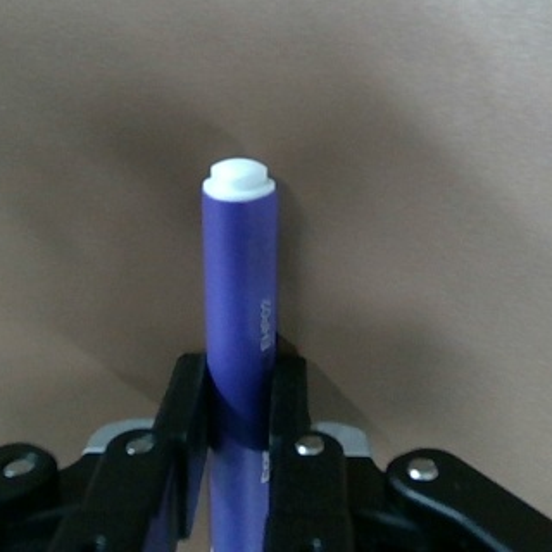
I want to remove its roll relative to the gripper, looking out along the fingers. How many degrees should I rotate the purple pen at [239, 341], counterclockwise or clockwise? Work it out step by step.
Ends: lower [233, 551]; upper [244, 159]
Axis, upper to lower (right, down, forward): [-0.04, 0.90, 0.43]
Fingers: [0.01, -0.28, 0.96]
Result: Turn it 4 degrees counterclockwise.
